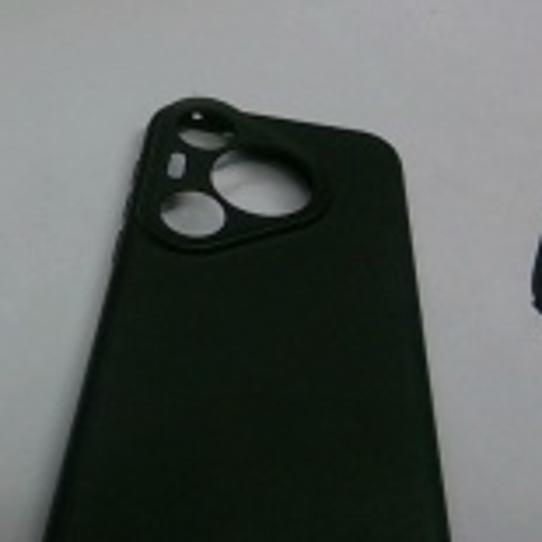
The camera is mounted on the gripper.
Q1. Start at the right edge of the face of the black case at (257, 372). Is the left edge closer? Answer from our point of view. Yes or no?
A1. yes

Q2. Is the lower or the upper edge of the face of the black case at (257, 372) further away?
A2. the upper edge

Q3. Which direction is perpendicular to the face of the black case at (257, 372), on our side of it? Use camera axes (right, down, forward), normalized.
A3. [0.19, -0.62, -0.76]

